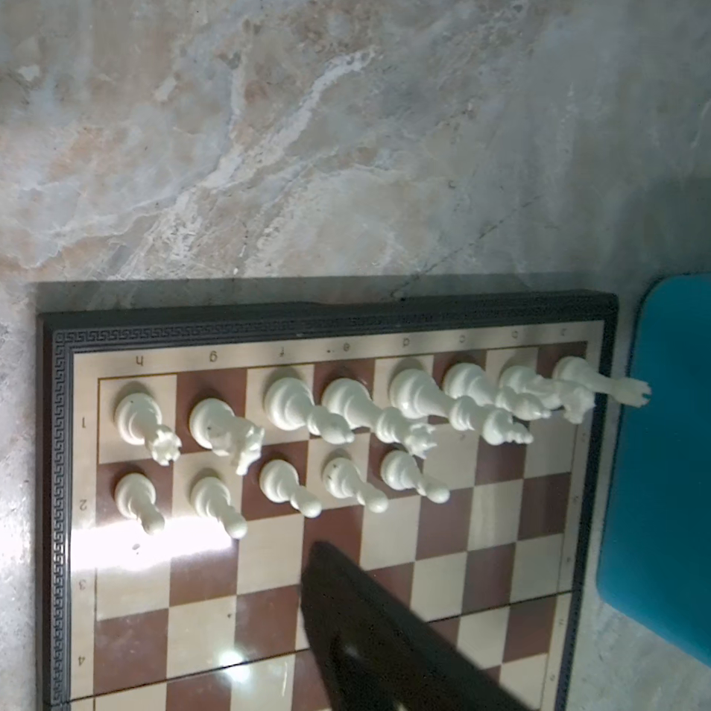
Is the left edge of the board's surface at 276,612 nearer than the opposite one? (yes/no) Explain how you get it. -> Normal (right, down, forward): (0.68, 0.24, -0.70)
Result: yes
